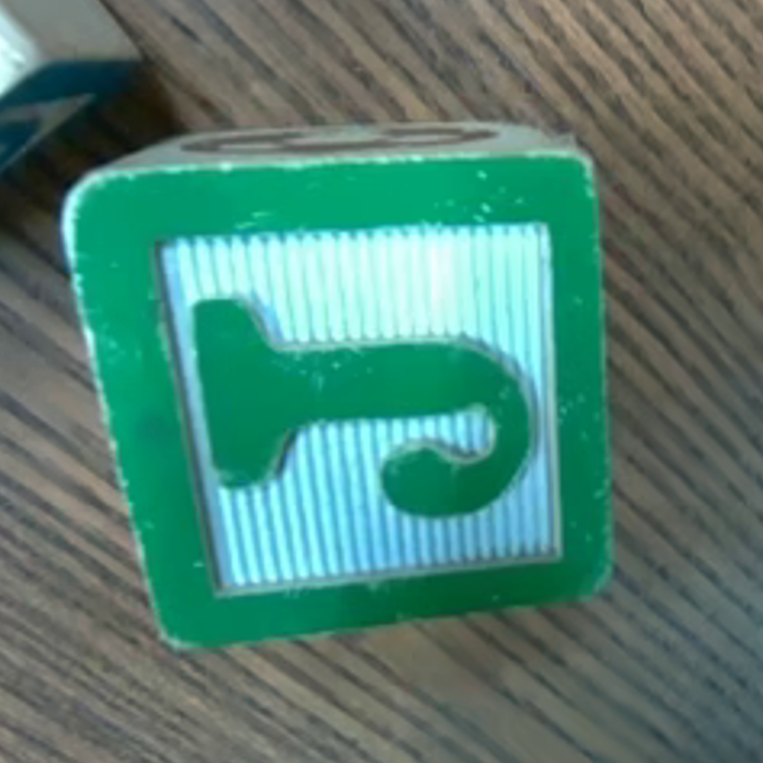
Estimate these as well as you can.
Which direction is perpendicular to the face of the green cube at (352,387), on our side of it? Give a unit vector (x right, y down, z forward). (0.00, 0.27, -0.96)
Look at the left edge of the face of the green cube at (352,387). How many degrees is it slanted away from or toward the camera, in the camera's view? 1 deg away
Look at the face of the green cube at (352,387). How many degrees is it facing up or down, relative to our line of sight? 16 deg down
